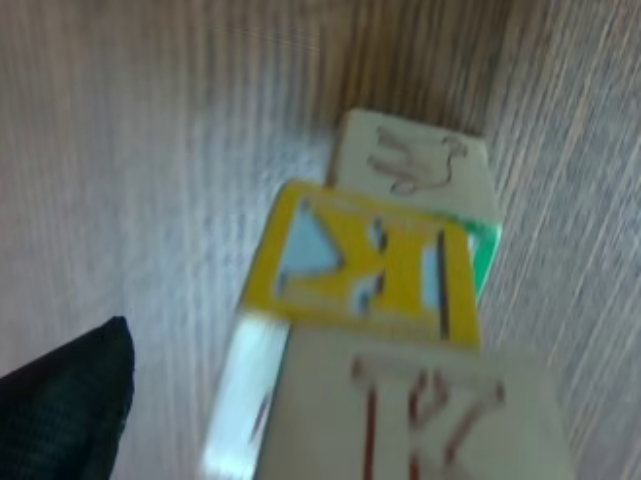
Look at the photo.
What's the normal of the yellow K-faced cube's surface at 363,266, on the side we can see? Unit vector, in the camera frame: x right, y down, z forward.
x=0.15, y=-0.76, z=-0.63
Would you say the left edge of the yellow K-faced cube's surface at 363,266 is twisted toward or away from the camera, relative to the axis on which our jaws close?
toward the camera
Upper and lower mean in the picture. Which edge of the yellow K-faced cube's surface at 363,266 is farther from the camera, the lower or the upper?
the upper edge
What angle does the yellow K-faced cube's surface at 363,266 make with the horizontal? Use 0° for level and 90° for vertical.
89°
